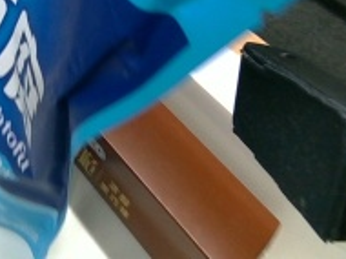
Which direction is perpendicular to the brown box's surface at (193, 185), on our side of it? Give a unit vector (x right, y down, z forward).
x=0.36, y=-0.46, z=-0.81
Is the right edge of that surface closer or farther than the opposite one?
Farther.
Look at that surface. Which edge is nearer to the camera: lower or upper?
The lower edge.
